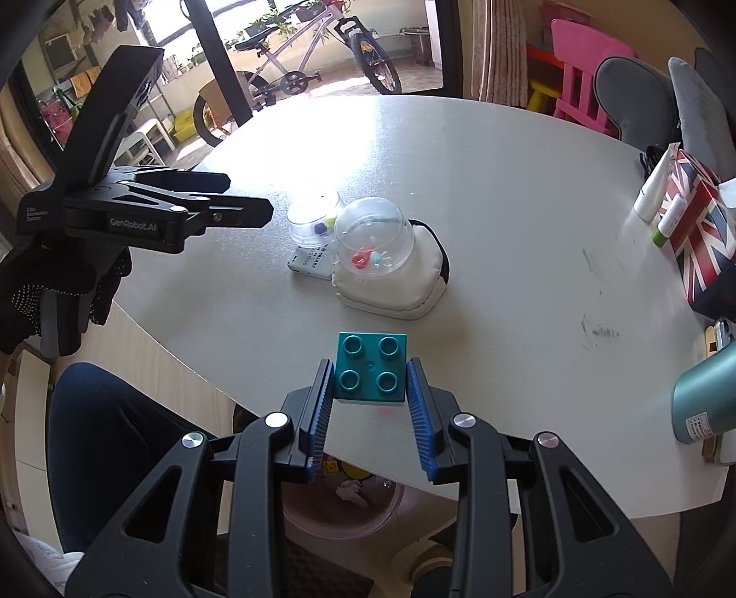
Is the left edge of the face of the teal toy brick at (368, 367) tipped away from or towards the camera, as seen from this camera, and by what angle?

Away from the camera by 4°

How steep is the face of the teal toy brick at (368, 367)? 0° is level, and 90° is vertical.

8°

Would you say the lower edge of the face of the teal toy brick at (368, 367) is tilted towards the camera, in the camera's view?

Yes

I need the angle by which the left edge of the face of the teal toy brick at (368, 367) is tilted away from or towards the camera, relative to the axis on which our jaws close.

Away from the camera by 4°

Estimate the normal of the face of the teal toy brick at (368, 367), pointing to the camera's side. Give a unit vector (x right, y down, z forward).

(-0.07, -0.44, -0.90)

